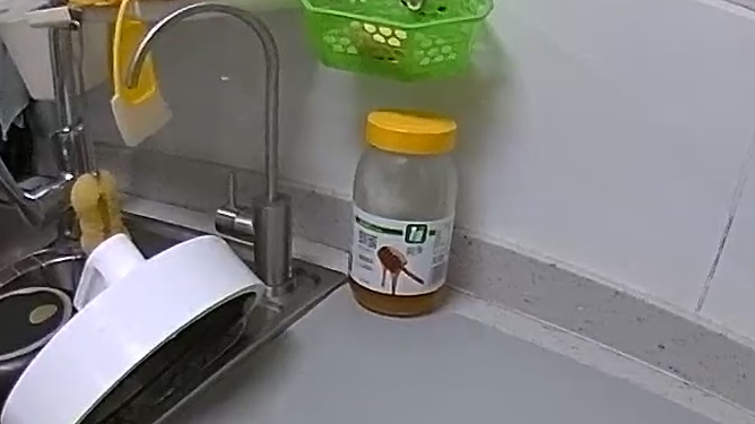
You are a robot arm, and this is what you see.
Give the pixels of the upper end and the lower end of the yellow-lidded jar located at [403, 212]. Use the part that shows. [412, 111] and [394, 315]
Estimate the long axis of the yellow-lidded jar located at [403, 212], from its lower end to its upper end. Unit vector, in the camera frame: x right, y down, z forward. [0.06, -0.96, -0.28]
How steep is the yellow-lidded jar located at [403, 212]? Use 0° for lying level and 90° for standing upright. 83 deg
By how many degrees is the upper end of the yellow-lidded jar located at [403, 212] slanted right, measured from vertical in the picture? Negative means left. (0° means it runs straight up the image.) 5
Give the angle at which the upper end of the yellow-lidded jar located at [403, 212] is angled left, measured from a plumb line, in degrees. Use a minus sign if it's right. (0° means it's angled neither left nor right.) 1
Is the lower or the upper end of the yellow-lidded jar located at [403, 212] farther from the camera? Lower
